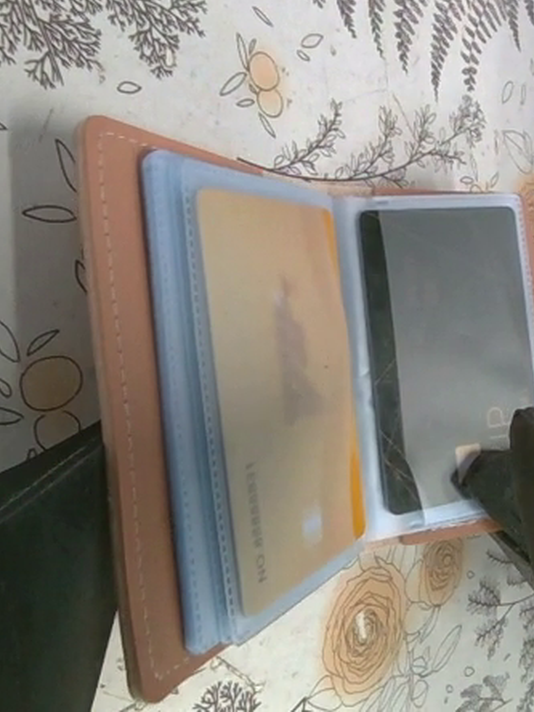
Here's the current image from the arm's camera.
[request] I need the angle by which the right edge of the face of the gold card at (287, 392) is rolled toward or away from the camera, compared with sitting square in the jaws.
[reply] 60° away from the camera
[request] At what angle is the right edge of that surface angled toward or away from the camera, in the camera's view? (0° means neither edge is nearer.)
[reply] 55° away from the camera
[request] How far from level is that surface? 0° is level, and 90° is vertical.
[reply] 14°
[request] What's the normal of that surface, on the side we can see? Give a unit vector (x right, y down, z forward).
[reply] (0.80, -0.09, -0.59)
